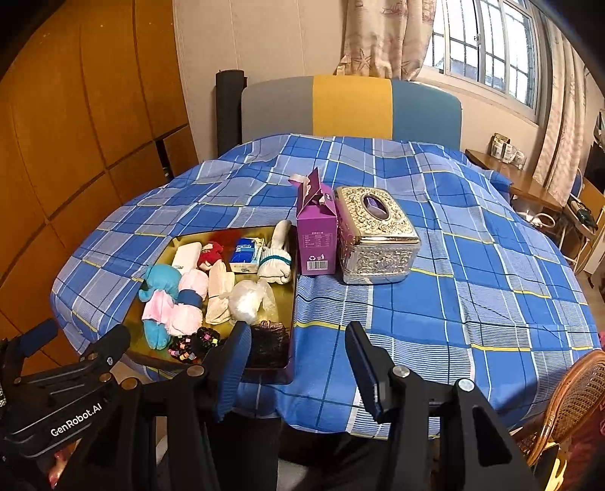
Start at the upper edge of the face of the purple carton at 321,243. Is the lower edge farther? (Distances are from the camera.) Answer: yes
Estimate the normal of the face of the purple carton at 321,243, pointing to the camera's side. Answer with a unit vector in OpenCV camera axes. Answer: [0.02, 0.61, -0.79]
